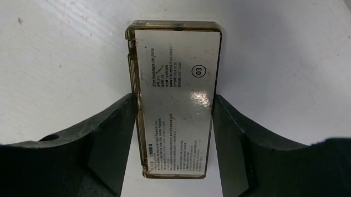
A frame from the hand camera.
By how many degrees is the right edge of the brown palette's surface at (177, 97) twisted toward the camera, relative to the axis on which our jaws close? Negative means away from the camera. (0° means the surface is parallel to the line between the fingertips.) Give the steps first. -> Normal (right, down, forward): (-0.03, 0.60, -0.80)
Line between the fingertips: (1.00, 0.01, -0.04)
Result: 0
